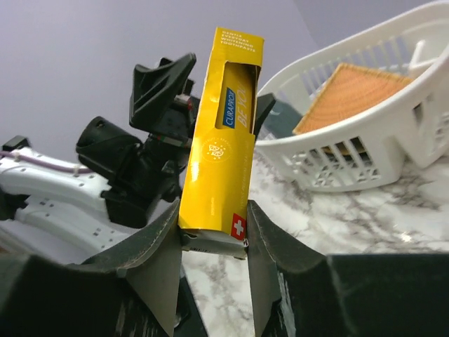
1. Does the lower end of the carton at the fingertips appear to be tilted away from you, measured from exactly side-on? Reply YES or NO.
NO
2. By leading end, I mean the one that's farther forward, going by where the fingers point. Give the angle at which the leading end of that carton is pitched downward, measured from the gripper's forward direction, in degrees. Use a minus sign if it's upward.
-10
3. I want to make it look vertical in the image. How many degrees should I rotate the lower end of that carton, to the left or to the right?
Turn it 8° to the right
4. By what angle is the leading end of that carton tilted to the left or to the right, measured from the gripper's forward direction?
7° to the right
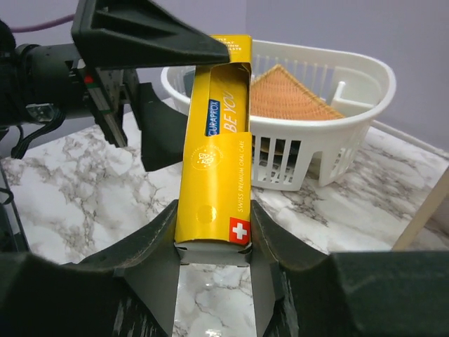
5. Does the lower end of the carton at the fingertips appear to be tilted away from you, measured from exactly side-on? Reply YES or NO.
NO
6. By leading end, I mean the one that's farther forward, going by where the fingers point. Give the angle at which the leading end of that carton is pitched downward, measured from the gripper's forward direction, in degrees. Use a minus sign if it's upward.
-5
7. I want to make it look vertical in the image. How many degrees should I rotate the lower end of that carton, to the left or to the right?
Turn it 5° to the right
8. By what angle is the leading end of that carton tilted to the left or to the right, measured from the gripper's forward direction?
3° to the right
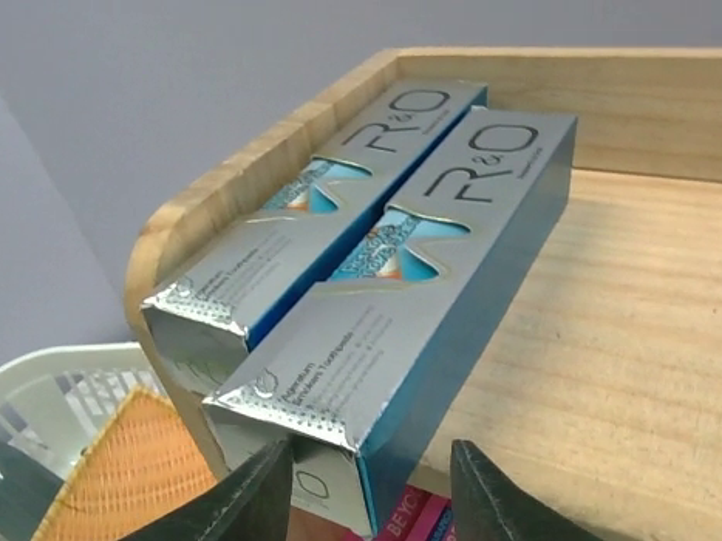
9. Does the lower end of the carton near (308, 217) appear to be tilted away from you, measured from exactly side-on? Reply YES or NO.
NO
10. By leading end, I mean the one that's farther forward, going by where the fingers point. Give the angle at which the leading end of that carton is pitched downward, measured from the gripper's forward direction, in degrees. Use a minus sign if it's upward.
1
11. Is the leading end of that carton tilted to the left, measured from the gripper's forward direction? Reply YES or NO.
NO
